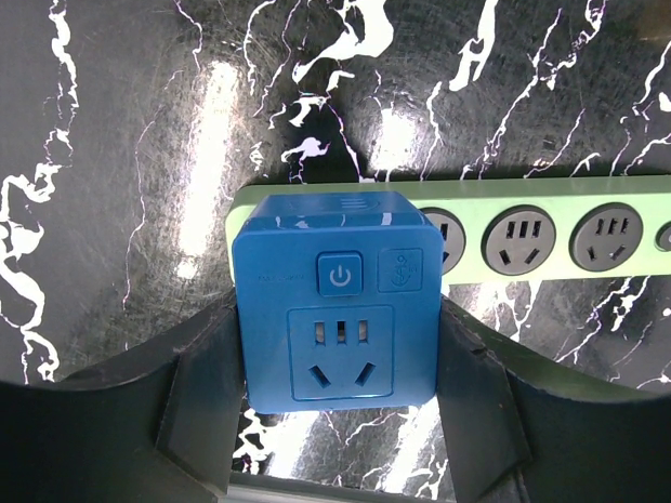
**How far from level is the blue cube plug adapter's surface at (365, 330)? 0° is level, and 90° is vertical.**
12 degrees

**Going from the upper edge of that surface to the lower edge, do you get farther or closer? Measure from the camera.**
Farther

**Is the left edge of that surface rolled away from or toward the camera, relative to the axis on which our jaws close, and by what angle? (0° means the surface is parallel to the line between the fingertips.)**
3 degrees toward

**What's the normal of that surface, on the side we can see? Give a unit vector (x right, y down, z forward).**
[0.02, 0.23, -0.97]

